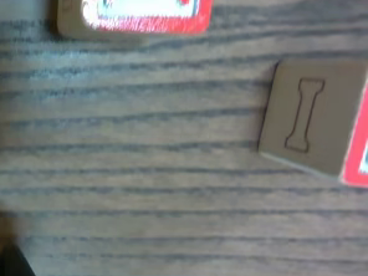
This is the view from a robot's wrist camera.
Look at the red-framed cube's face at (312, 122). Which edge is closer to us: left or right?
right
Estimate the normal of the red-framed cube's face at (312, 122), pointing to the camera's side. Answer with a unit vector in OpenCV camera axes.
(-0.89, -0.10, -0.45)
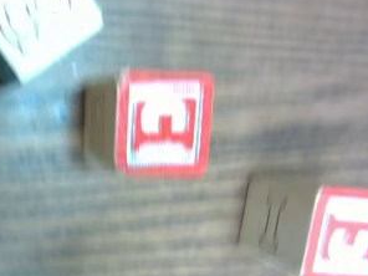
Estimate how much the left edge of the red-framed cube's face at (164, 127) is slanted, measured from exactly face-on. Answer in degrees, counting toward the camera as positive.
28
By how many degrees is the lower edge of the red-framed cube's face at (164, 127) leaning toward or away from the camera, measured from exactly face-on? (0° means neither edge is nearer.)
2° away
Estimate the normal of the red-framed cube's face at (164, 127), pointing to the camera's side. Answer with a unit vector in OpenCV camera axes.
(0.50, 0.06, -0.87)
